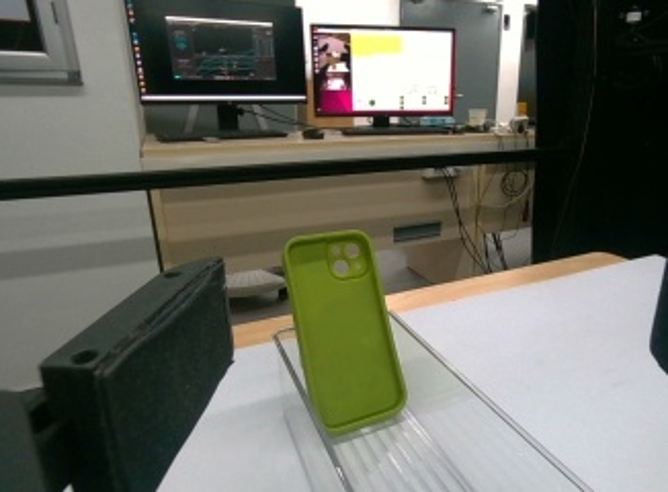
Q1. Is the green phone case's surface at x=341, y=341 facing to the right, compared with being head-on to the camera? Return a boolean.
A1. true

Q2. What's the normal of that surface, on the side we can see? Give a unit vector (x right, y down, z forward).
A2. [0.20, -0.26, -0.95]

